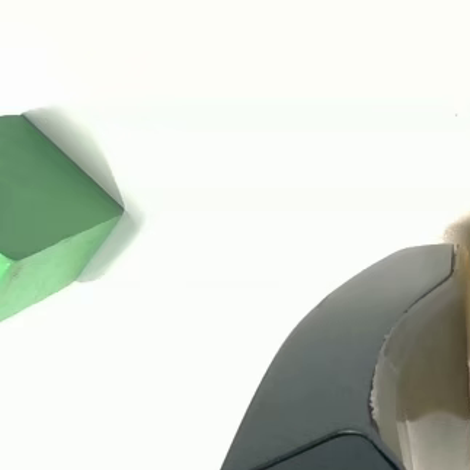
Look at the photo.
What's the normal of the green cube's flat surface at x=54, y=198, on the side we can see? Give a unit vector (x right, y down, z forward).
x=0.51, y=-0.58, z=-0.63
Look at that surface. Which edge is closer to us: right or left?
The left edge
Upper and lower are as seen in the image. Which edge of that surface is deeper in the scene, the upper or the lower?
The upper edge
